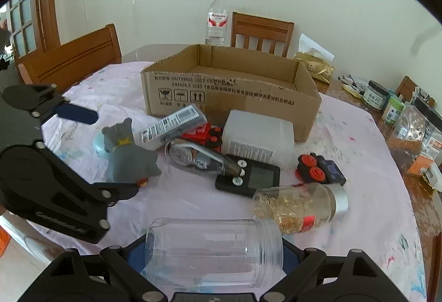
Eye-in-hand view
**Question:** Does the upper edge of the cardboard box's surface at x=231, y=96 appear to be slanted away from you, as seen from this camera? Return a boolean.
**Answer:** false

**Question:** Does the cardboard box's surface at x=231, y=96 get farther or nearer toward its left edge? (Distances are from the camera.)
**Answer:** farther

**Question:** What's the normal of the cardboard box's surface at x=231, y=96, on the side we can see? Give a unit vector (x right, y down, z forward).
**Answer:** x=-0.21, y=0.62, z=-0.76

